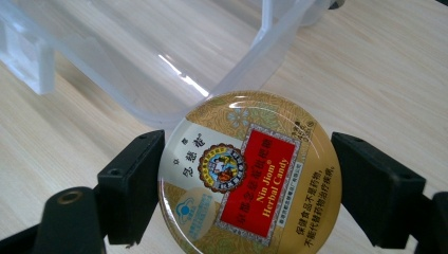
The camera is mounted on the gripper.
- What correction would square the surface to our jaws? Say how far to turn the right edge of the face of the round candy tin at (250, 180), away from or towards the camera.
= turn it towards the camera by 1°
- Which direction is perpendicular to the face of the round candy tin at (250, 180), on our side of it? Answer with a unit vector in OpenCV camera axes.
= [0.03, -0.18, -0.98]
